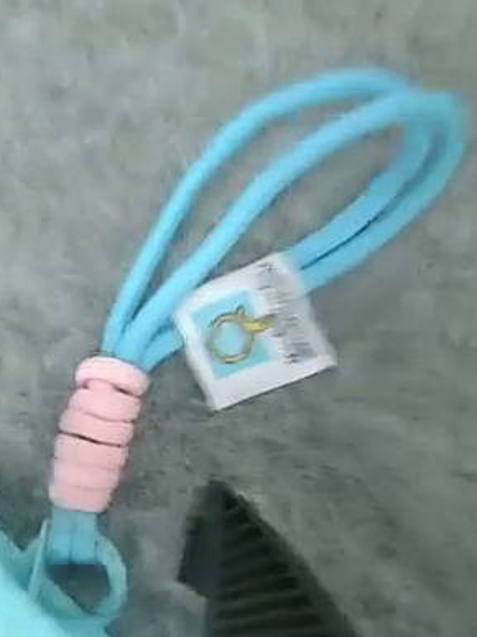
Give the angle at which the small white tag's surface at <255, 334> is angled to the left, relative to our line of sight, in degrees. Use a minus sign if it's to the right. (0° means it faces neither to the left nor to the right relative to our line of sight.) -20
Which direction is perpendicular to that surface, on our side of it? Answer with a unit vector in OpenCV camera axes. x=0.32, y=-0.13, z=-0.94
